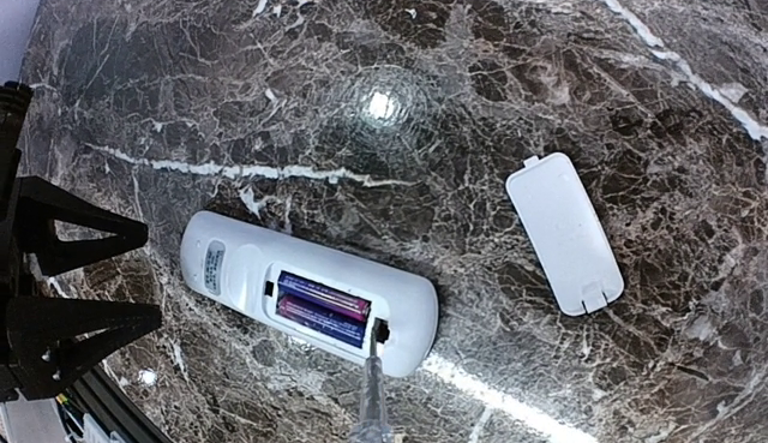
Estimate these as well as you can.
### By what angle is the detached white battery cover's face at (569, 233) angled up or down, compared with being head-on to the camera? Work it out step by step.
Normal (right, down, forward): (-0.42, 0.03, -0.91)
Result: down by 3°

